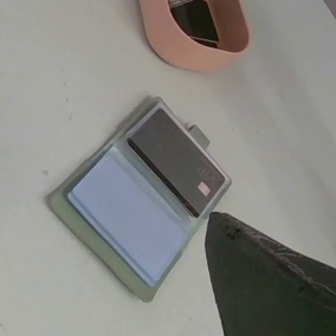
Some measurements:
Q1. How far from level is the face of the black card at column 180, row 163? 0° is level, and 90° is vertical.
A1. 2°

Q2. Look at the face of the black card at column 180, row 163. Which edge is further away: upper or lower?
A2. upper

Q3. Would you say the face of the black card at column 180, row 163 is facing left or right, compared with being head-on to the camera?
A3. right

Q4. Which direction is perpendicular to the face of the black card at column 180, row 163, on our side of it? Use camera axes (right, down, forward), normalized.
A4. [0.58, -0.35, -0.74]

